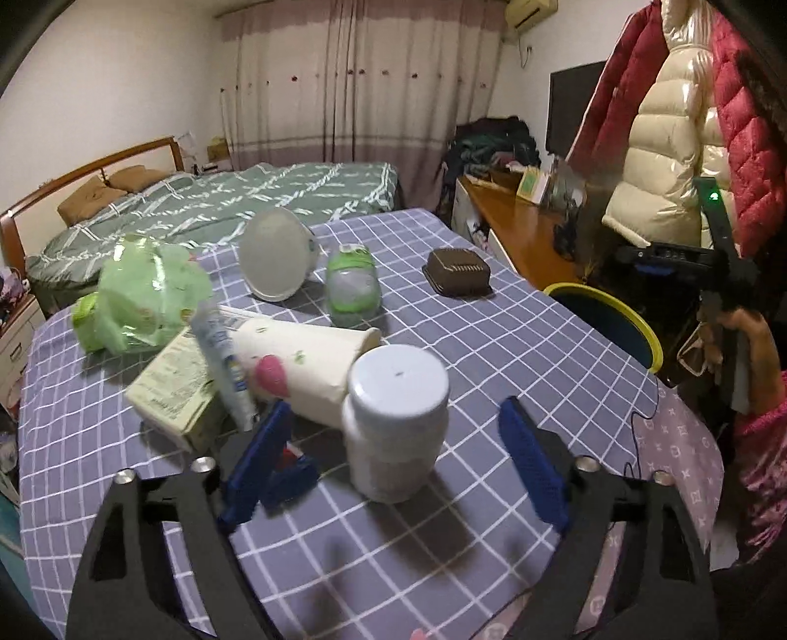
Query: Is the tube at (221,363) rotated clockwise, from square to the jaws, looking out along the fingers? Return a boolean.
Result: false
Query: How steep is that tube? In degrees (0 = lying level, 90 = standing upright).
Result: 42 deg
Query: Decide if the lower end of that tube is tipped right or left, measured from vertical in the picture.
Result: right
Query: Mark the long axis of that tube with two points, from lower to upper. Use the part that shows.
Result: (251,429) and (197,294)
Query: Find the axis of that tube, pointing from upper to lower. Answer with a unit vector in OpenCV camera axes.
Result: x=0.43, y=0.90, z=-0.05
